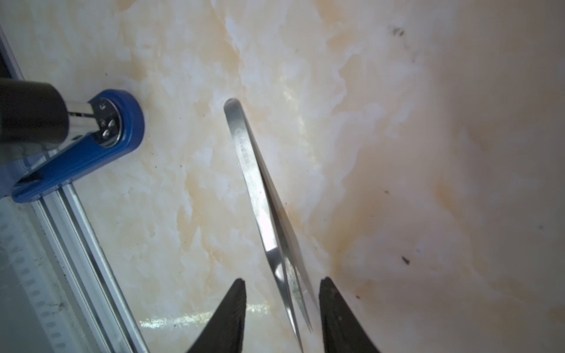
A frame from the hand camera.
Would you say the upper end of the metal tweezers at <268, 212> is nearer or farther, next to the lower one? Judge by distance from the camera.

Nearer

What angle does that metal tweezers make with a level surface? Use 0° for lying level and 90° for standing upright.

0°

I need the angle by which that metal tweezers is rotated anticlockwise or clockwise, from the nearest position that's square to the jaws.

Anticlockwise by 21°

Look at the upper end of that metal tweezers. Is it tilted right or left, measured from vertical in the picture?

Left

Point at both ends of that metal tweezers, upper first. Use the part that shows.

<229, 99> and <313, 346>

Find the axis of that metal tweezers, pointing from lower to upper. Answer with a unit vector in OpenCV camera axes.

(-0.33, -0.94, -0.08)

